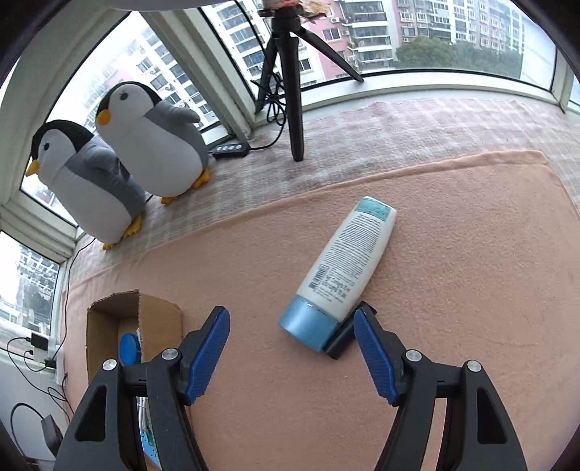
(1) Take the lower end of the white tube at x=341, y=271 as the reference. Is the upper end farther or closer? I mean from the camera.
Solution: farther
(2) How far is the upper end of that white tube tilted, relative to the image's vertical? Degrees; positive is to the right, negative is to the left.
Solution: 29
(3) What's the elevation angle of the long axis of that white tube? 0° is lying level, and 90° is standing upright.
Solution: 3 degrees
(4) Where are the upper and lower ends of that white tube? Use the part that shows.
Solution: x=379, y=200 and x=299, y=341
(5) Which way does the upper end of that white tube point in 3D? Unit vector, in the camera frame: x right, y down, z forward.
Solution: [0.53, -0.80, 0.27]
